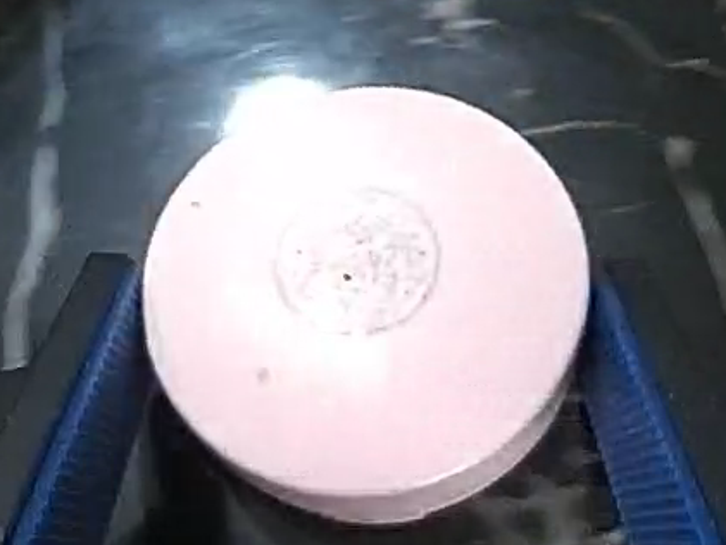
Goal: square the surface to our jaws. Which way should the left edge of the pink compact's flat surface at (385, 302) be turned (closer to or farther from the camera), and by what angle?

Turn it closer to the camera by 7°.

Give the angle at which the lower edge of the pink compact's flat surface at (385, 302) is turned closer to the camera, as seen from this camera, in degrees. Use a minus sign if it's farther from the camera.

22

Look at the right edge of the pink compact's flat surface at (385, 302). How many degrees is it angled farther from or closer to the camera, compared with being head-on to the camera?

Closer to the camera by 7°.

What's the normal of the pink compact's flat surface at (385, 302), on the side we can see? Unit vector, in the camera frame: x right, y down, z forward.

x=-0.13, y=-0.40, z=-0.91

